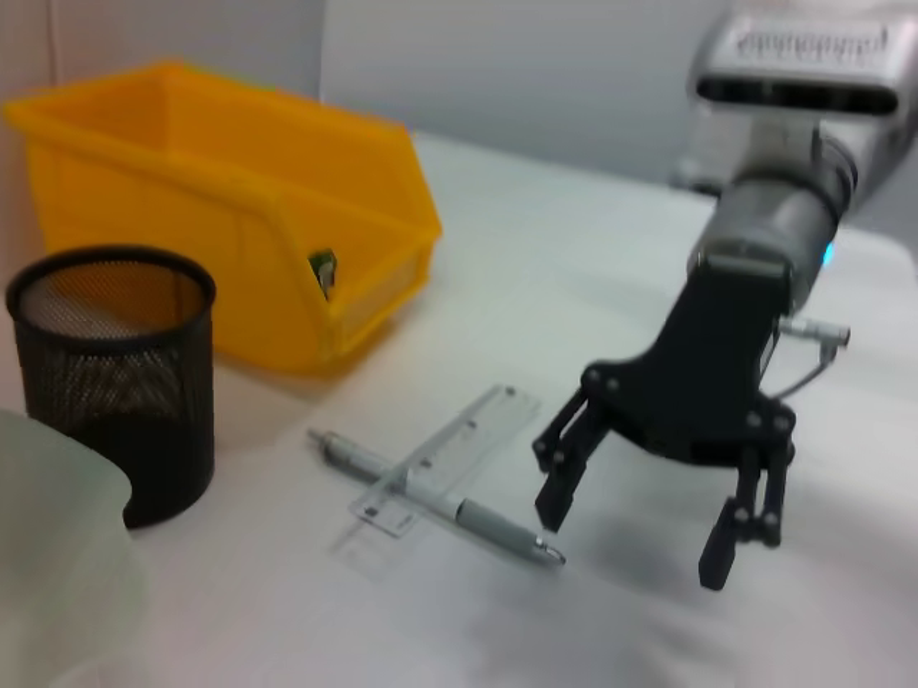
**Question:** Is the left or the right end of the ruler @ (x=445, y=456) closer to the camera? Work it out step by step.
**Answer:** Ends: right (x=528, y=390); left (x=361, y=524)
Axis, left to right (right, down, forward): (0.56, -0.36, 0.75)
Result: the left end

